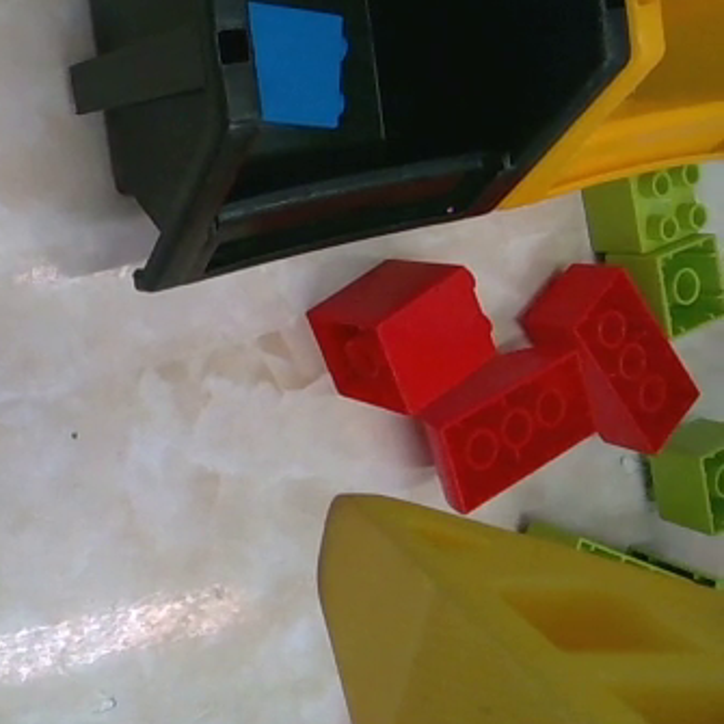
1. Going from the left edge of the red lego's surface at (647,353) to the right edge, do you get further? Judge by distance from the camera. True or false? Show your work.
Normal (right, down, forward): [0.61, 0.15, -0.78]
Result: True
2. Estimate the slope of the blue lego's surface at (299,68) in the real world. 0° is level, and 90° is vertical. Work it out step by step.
Normal (right, down, forward): [0.64, 0.16, -0.75]
Up: [0.66, 0.15, -0.74]
Result: 1°
